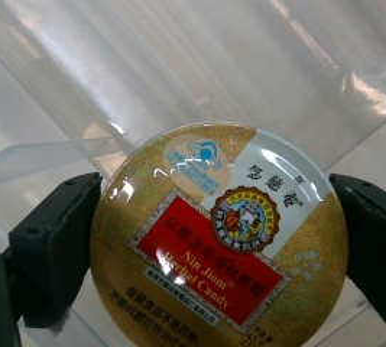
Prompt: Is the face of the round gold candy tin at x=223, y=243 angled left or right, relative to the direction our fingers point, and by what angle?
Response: left by 2°

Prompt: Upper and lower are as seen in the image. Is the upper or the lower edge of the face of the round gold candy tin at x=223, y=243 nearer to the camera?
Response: upper

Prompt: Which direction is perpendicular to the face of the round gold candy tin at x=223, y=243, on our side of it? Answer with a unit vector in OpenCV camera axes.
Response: [0.00, 0.07, -1.00]

